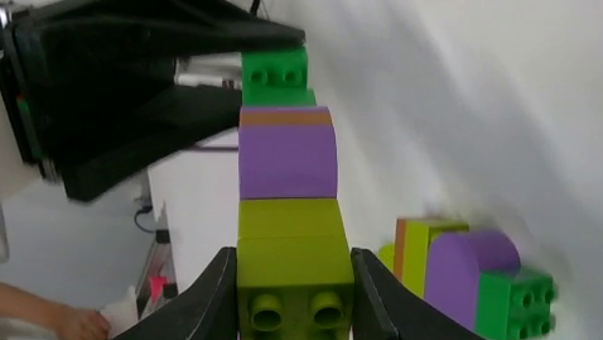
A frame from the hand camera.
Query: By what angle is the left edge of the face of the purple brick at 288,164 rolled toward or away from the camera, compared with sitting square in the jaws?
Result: 5° toward
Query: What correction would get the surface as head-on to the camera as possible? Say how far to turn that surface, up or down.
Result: Turn it 16° down
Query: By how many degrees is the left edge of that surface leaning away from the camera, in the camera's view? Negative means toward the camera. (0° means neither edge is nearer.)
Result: -4
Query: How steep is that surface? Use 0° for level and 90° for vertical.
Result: 68°
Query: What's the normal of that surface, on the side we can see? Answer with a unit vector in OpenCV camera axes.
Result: x=0.09, y=-0.27, z=-0.96
